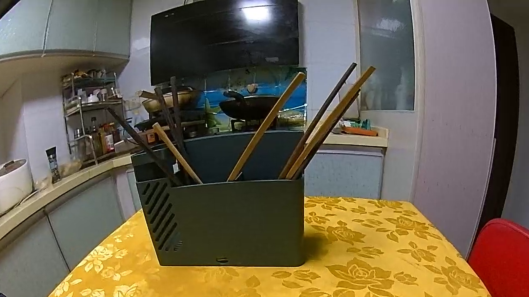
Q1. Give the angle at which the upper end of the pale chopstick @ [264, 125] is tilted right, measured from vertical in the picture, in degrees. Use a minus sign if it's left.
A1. 34

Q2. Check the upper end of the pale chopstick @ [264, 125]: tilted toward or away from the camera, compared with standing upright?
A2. Toward

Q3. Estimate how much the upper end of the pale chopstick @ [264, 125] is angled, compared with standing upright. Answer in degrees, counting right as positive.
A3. 34

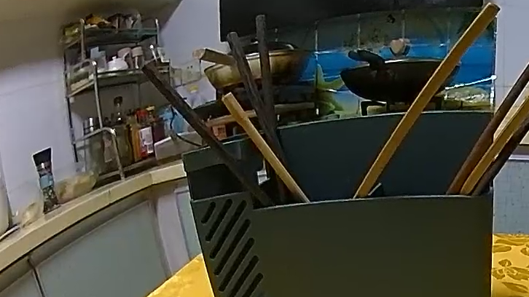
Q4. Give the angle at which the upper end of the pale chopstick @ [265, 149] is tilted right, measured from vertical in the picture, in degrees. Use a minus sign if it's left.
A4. -37

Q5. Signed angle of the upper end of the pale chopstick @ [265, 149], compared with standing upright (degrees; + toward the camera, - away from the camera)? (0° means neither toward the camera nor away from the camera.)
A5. 2

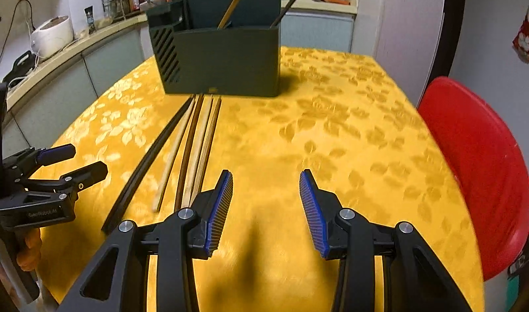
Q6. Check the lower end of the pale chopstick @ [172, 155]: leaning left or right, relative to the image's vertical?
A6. Left

